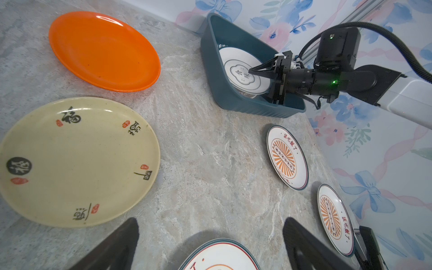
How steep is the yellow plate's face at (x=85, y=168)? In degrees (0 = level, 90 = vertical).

0 degrees

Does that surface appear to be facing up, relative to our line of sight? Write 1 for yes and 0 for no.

1

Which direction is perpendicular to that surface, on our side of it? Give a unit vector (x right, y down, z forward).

x=0.55, y=-0.41, z=-0.73

